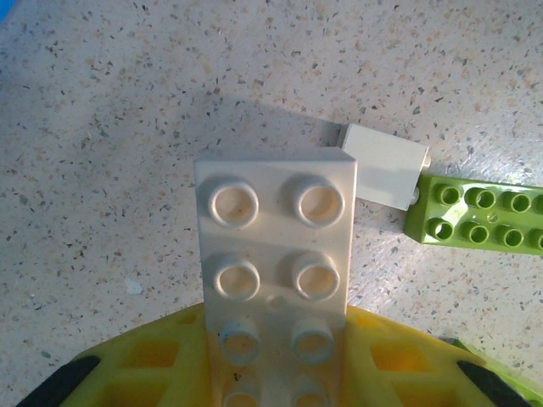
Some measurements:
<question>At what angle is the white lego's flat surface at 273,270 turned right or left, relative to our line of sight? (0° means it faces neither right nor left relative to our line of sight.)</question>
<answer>4° right</answer>
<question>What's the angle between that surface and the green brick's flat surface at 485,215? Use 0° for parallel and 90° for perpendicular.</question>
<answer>7°</answer>
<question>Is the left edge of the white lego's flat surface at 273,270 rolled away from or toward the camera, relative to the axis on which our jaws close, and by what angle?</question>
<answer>4° toward the camera</answer>
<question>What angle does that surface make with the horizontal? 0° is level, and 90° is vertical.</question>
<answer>6°</answer>
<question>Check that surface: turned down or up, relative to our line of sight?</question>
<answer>Down</answer>
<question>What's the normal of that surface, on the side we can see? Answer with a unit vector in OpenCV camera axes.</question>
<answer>x=0.05, y=0.25, z=-0.97</answer>
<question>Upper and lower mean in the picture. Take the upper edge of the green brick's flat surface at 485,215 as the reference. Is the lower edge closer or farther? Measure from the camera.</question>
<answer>Farther</answer>
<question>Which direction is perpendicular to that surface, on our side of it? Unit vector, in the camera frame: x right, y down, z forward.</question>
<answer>x=0.01, y=0.14, z=-0.99</answer>
